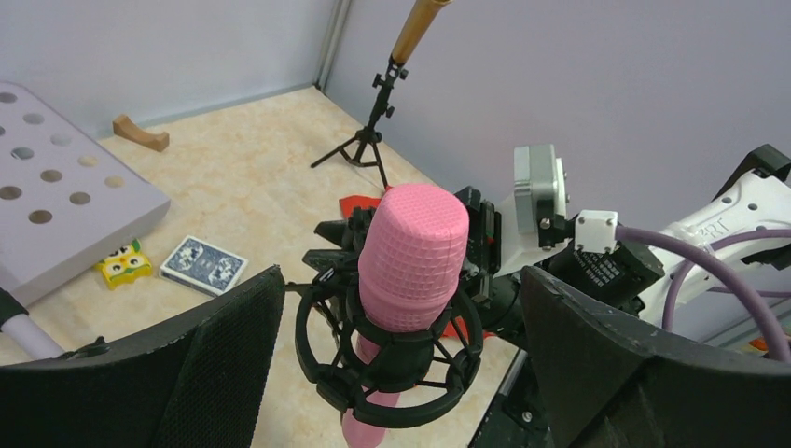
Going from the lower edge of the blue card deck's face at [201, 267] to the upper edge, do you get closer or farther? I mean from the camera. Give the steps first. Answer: Normal (right, down, forward): (0.37, -0.64, -0.67)
Result: farther
